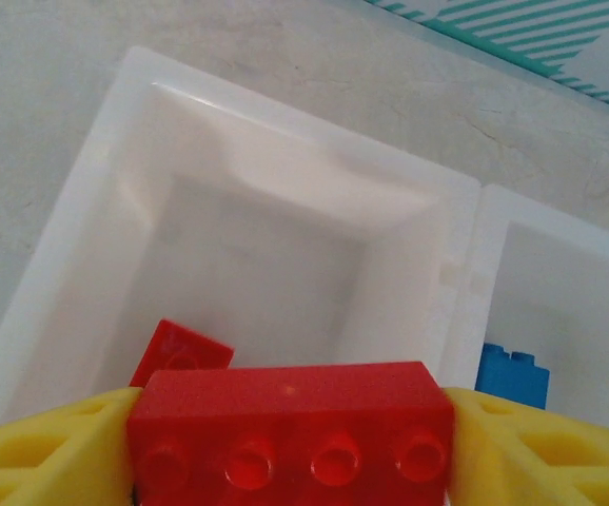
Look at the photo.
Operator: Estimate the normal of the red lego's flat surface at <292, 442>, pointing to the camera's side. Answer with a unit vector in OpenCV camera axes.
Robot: [0.09, 0.12, -0.99]
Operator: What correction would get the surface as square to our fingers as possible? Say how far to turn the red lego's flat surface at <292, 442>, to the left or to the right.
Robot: turn it to the left by 3 degrees
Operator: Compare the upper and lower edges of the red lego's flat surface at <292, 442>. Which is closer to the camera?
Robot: the upper edge
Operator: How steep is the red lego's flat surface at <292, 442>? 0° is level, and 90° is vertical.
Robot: 20 degrees
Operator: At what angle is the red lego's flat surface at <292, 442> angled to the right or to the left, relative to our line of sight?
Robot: to the right by 4 degrees
